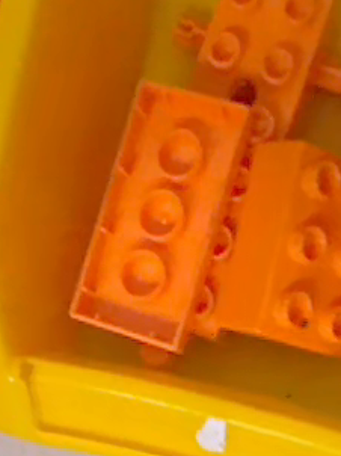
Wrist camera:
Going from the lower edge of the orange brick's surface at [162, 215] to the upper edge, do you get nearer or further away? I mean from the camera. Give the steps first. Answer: Normal (right, down, forward): x=-0.23, y=-0.22, z=-0.95
Result: Further away.
